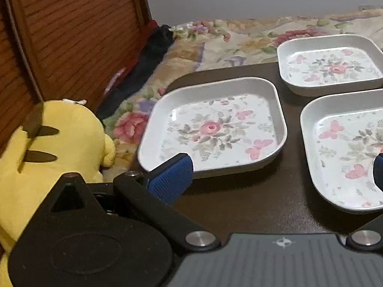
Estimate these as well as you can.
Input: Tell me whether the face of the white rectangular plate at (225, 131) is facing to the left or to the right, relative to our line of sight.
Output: Left.
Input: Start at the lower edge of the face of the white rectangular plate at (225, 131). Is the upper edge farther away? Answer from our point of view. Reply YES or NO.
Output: YES
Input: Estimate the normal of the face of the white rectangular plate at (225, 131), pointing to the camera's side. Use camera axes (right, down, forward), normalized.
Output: [-0.30, -0.72, -0.62]
